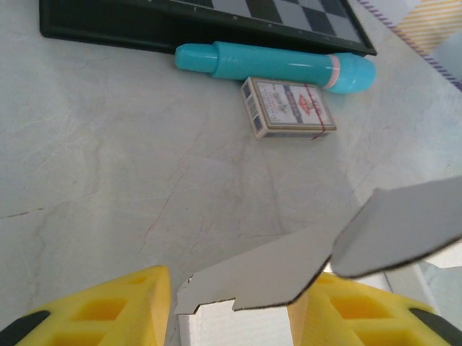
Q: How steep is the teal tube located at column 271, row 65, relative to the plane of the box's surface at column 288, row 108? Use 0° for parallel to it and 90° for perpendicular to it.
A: 3 degrees
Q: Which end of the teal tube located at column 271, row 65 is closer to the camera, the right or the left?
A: left
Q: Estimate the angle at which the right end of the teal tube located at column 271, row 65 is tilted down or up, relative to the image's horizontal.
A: 6 degrees down
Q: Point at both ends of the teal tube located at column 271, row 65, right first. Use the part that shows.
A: column 374, row 76 and column 175, row 55
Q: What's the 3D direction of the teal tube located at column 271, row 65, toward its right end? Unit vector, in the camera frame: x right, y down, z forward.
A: (0.92, -0.05, 0.40)
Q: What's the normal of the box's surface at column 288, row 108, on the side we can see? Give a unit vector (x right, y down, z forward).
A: (0.39, -0.43, -0.81)
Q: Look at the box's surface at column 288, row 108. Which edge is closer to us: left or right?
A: left
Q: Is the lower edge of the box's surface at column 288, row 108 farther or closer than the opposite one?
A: closer
